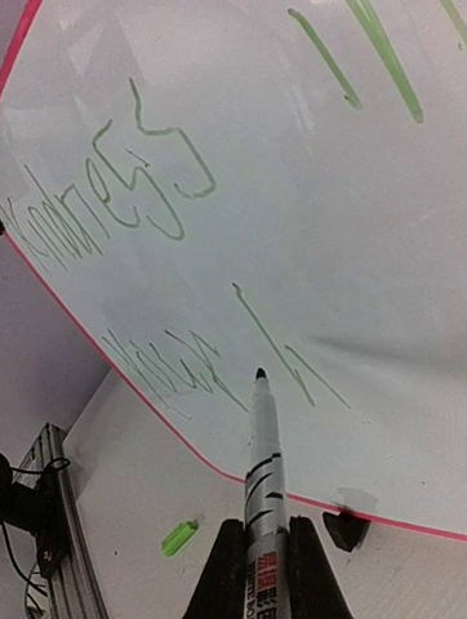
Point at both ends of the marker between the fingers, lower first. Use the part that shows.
(267, 618) and (265, 368)
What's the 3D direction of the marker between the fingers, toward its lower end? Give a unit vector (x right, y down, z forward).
(-0.06, 0.39, -0.92)
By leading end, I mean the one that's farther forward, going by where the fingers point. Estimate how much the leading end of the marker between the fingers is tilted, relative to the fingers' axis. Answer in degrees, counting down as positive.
3
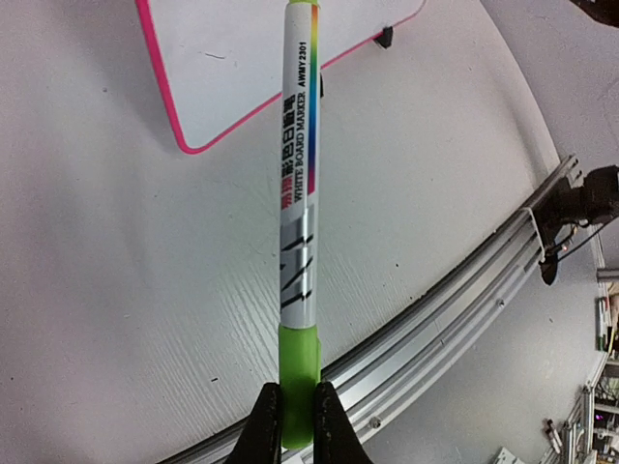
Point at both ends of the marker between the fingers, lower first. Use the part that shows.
(297, 448) and (302, 0)
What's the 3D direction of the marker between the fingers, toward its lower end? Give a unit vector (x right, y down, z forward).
(-0.01, 1.00, 0.03)
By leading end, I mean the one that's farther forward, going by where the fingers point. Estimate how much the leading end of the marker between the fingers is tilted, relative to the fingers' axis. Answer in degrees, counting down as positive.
-66
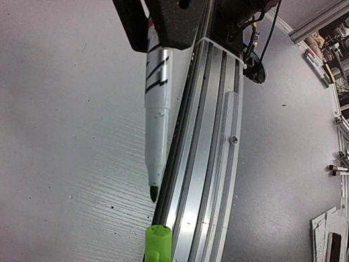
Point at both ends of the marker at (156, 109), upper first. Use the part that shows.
(159, 17) and (154, 201)
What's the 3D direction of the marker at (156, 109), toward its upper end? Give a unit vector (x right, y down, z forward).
(0.03, -1.00, -0.09)
